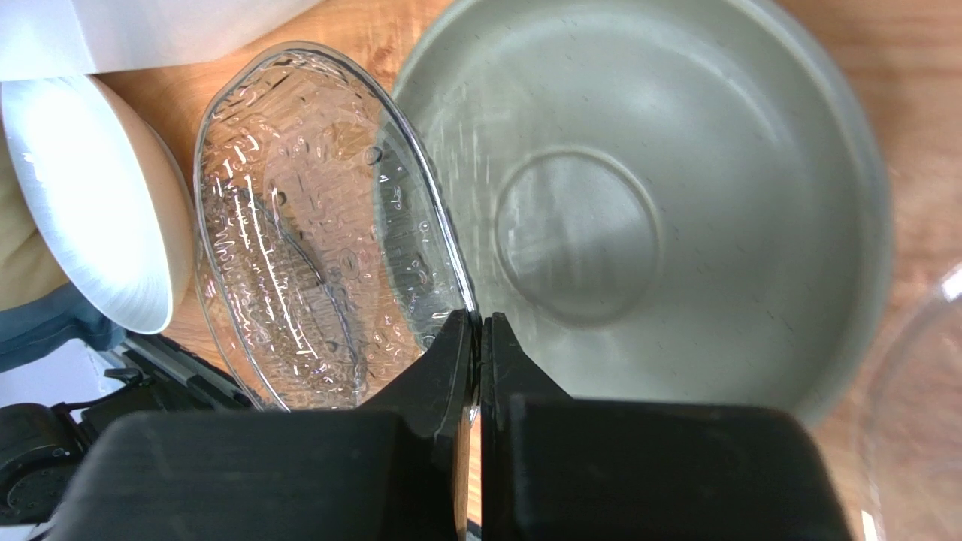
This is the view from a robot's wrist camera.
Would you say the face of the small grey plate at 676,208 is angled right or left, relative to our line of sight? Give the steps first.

Normal (right, down, forward): [-0.60, 0.31, -0.74]
Result: left

